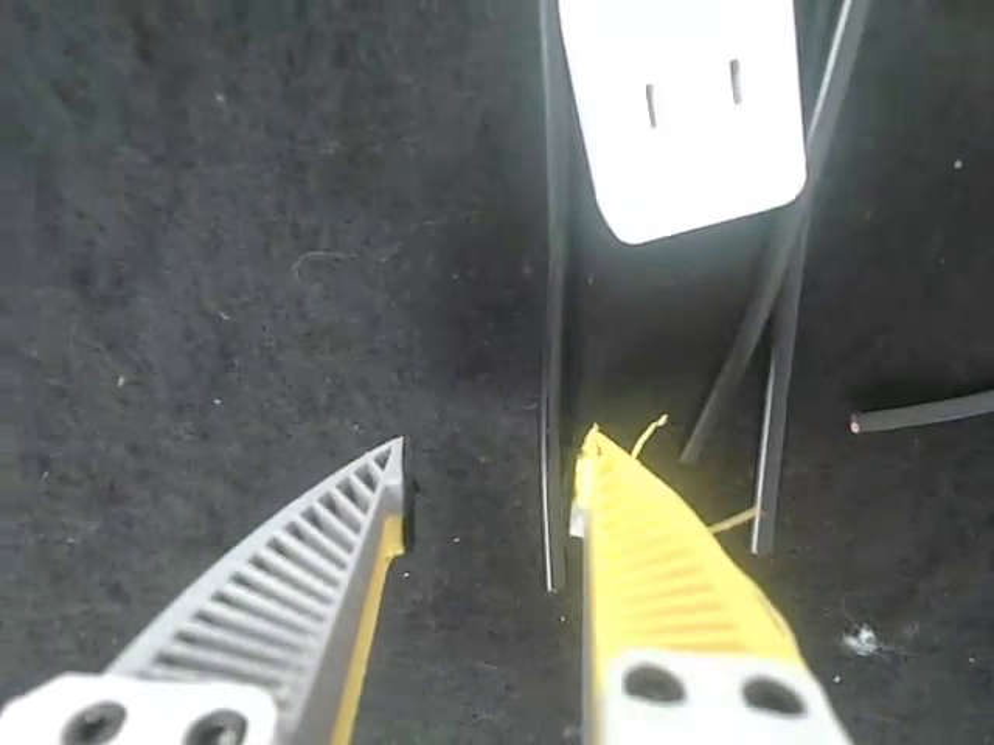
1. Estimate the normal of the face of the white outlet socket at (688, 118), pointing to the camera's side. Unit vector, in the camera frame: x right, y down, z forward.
(-0.01, 0.42, -0.91)
